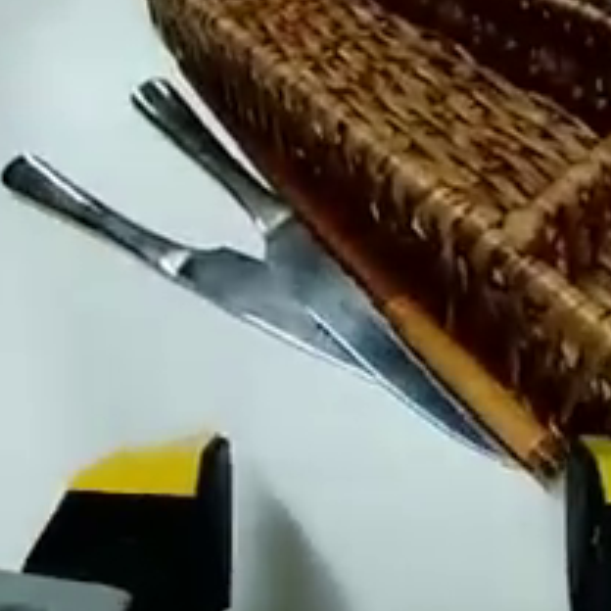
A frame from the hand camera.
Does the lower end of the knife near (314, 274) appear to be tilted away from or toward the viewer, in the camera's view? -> toward the viewer
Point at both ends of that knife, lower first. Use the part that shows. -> (488, 462) and (150, 77)
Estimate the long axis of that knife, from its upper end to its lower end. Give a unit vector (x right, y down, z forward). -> [0.52, 0.64, -0.57]
